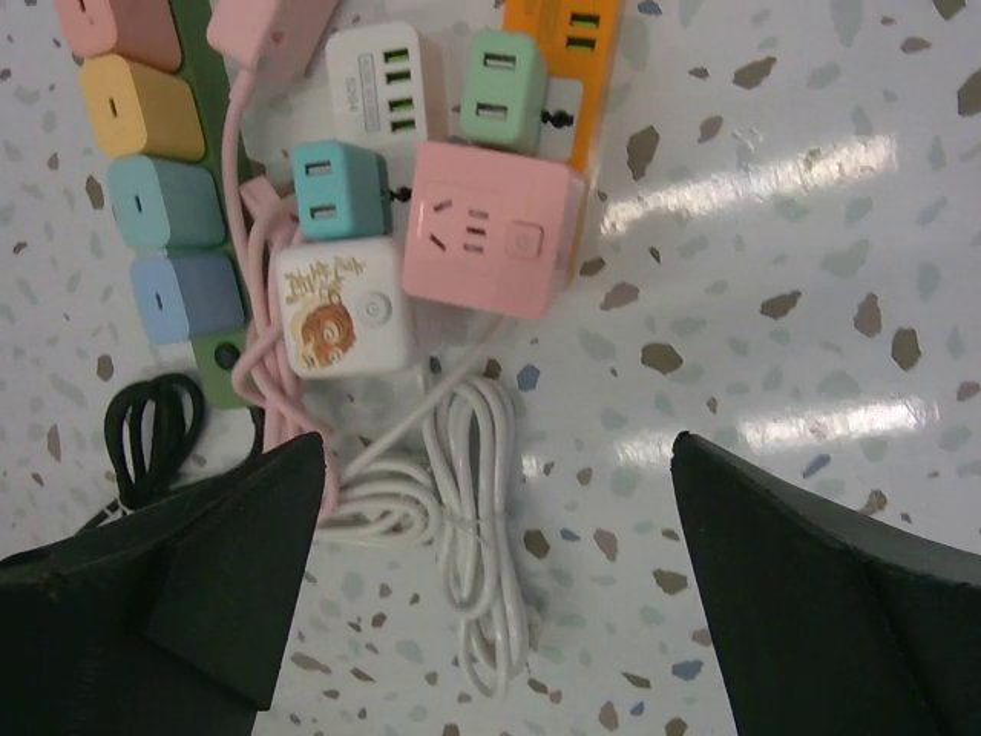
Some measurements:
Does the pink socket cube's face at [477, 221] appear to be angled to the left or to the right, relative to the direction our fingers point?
left
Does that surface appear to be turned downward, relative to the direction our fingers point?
no
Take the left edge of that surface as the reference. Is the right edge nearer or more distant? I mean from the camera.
nearer
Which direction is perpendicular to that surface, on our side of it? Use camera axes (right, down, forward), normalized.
[-0.22, 0.25, -0.94]
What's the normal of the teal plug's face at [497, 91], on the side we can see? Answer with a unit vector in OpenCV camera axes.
[-0.21, 0.16, -0.96]
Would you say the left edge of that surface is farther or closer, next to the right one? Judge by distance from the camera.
farther
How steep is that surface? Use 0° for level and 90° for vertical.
4°
